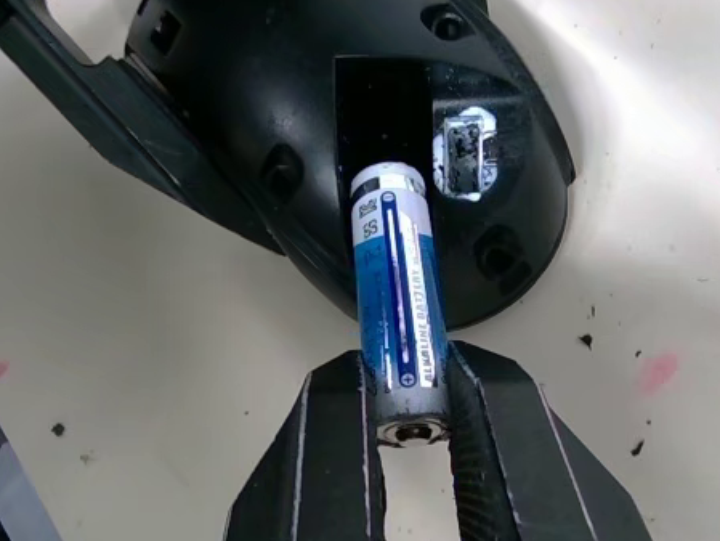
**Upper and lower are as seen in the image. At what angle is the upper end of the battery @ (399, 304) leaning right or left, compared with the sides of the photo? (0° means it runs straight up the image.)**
Left by 5 degrees

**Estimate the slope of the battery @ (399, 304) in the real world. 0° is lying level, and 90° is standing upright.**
19 degrees

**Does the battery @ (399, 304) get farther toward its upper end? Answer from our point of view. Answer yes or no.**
Yes

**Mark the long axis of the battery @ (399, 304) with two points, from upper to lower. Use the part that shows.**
(386, 162) and (411, 445)

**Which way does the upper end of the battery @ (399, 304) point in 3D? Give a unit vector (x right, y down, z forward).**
(-0.04, -0.82, 0.57)

